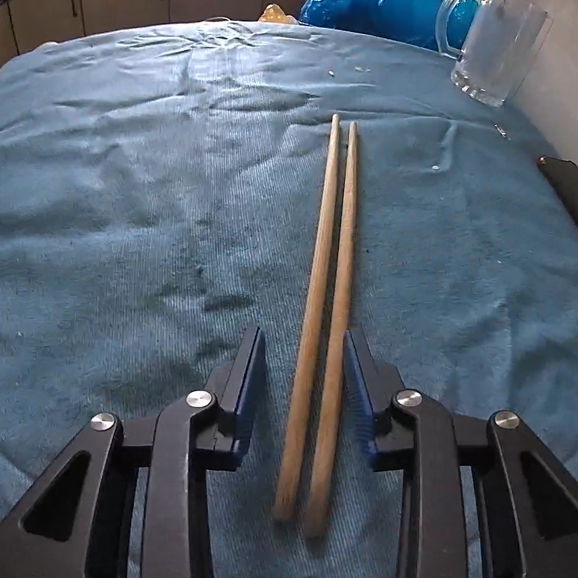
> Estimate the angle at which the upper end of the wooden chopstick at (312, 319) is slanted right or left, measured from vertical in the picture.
8° right
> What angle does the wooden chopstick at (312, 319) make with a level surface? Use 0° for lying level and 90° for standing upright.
0°
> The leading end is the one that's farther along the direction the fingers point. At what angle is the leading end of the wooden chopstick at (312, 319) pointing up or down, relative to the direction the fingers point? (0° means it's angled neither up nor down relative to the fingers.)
40° up
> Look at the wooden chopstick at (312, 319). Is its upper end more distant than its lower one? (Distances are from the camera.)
Yes
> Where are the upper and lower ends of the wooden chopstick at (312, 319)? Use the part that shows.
(338, 114) and (282, 521)
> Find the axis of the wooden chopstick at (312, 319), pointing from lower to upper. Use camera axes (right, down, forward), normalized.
[0.16, -0.87, 0.46]
